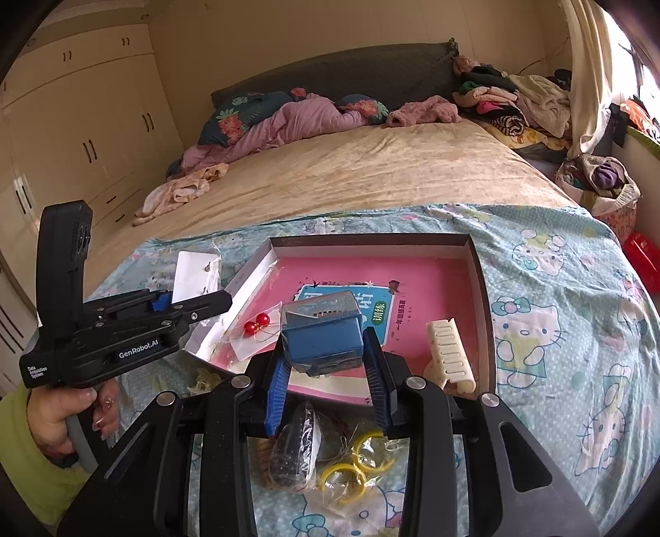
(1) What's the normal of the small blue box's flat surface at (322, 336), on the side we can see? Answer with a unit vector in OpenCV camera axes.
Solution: x=0.05, y=-0.17, z=-0.98
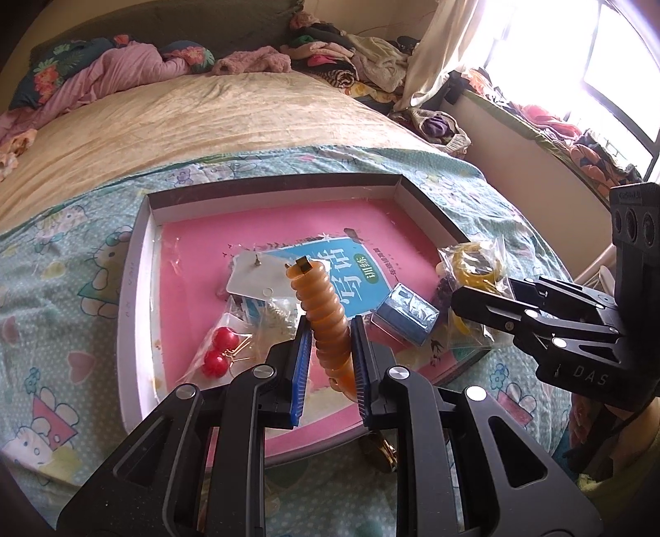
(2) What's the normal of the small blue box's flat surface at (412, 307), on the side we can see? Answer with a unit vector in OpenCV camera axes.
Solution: x=0.22, y=-0.67, z=-0.71
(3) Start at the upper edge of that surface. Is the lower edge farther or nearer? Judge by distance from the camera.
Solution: nearer
